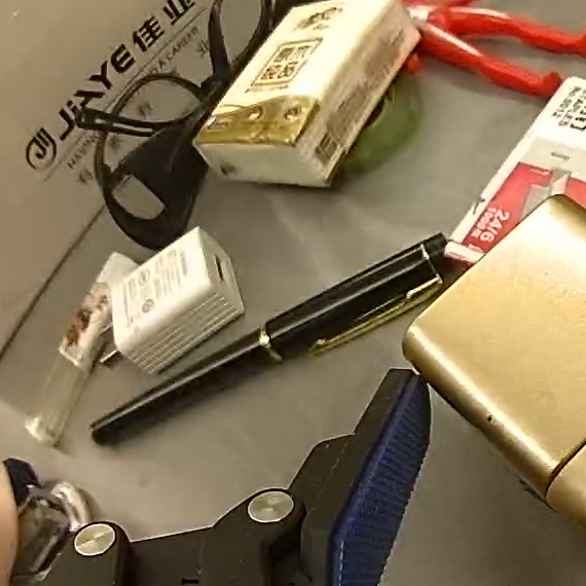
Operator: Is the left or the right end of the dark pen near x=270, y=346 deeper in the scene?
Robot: left
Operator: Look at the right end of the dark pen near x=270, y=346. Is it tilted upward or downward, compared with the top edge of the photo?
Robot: up
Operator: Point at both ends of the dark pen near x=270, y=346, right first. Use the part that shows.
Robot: x=454, y=258 and x=90, y=433
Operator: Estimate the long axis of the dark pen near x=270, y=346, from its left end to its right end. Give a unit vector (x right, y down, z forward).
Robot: x=0.85, y=-0.41, z=-0.32
